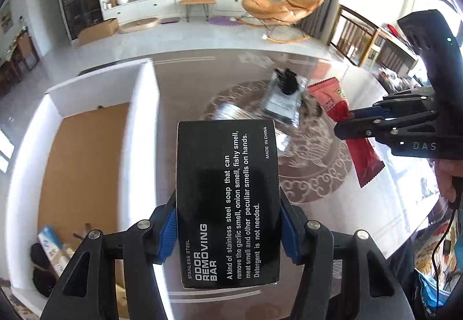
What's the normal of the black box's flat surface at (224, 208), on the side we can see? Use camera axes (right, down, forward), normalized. (0.04, -0.21, -0.98)
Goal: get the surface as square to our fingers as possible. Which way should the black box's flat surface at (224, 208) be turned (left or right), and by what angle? Turn it left by 1 degree
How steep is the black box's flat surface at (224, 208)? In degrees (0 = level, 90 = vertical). 18 degrees
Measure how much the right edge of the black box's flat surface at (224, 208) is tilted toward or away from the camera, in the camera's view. 0 degrees
